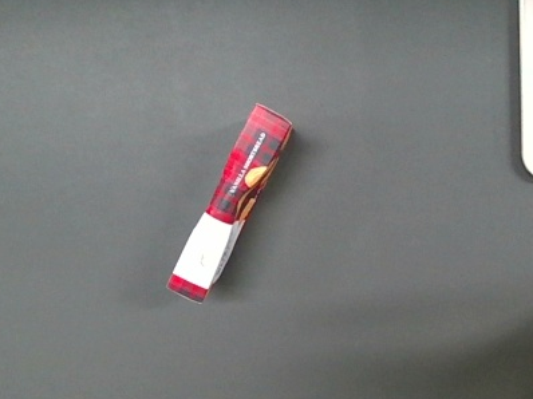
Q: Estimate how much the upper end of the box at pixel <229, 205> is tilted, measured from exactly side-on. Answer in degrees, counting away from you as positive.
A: -7
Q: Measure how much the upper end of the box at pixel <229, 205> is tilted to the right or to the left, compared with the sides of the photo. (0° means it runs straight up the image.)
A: Right by 26°.
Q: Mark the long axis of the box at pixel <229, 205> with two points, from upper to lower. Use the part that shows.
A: <276, 112> and <184, 297>
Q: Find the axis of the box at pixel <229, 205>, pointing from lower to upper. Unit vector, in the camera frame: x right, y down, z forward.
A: x=0.46, y=-0.89, z=-0.08
